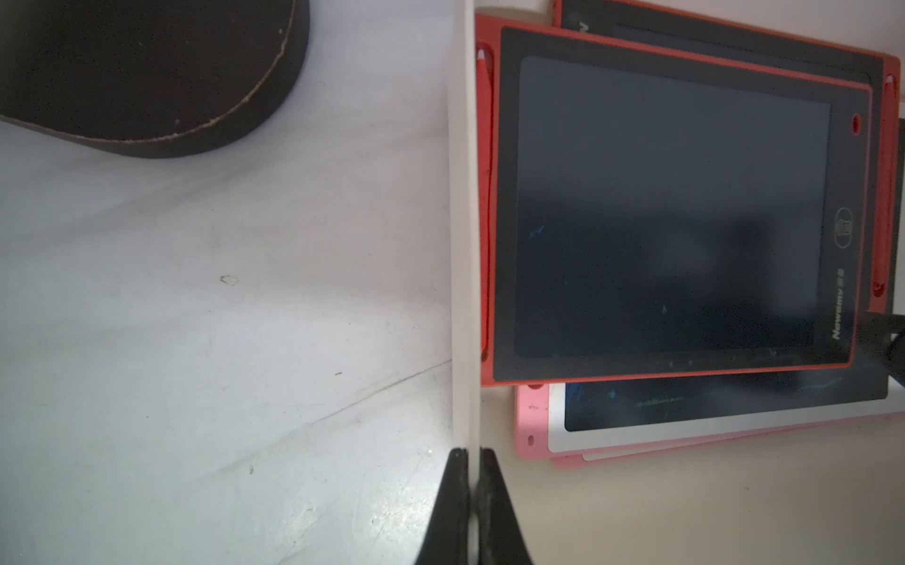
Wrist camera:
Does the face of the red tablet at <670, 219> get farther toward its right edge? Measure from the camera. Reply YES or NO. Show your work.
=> Normal (right, down, forward): (0.18, 0.07, -0.98)
Result: YES
